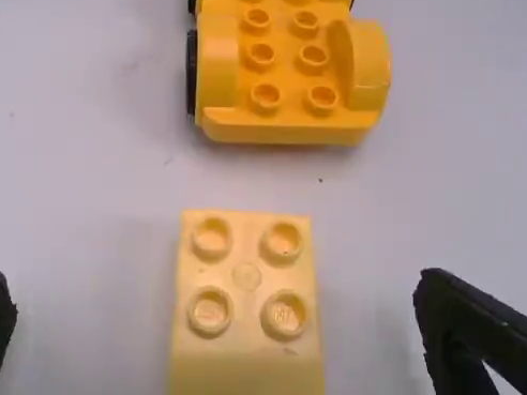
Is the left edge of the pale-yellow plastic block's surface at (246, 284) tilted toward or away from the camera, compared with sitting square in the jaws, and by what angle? 4 degrees toward
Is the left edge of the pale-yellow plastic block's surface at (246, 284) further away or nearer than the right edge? Nearer
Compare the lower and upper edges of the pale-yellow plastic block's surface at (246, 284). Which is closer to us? Lower
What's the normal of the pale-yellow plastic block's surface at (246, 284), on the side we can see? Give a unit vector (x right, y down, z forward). (0.17, -0.36, -0.92)
